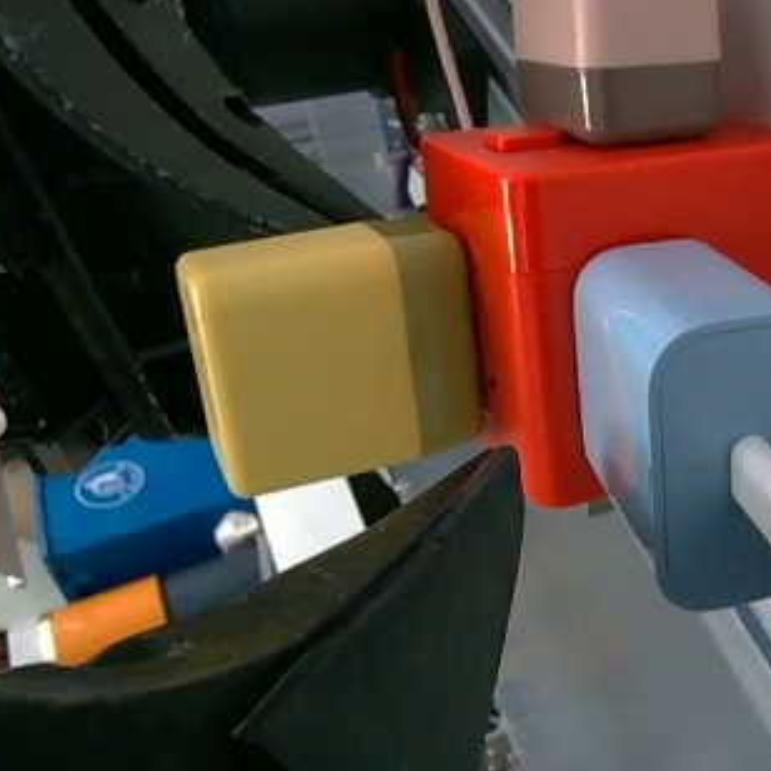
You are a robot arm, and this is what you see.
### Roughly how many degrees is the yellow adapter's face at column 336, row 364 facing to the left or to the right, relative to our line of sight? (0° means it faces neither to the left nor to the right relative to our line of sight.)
7 degrees to the right.

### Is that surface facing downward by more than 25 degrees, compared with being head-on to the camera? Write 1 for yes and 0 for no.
0

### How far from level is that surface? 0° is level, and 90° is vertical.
88 degrees.

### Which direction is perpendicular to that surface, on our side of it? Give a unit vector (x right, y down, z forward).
x=0.16, y=0.28, z=-0.95

